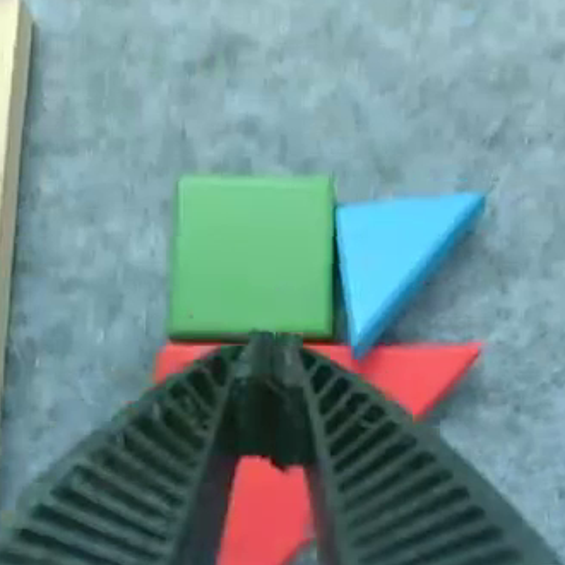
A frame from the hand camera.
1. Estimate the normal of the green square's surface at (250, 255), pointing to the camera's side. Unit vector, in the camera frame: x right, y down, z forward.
x=-0.06, y=-0.15, z=-0.99
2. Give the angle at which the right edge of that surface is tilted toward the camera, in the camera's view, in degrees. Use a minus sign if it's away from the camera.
6
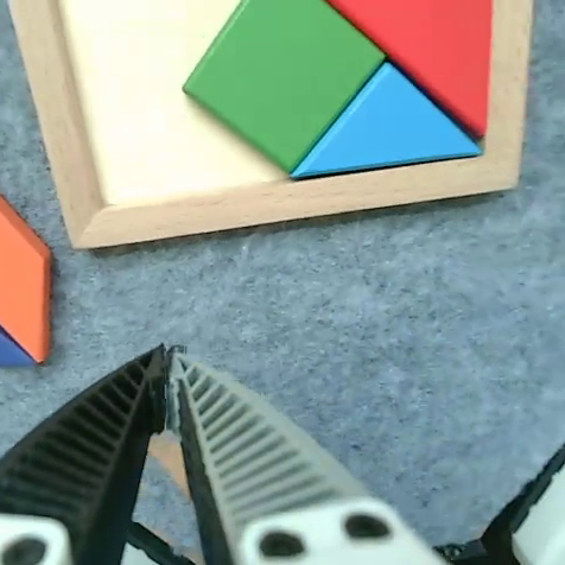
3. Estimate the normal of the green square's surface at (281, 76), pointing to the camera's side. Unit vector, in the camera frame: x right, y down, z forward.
x=0.14, y=0.36, z=-0.92
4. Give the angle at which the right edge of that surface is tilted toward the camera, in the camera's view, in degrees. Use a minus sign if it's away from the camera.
-8
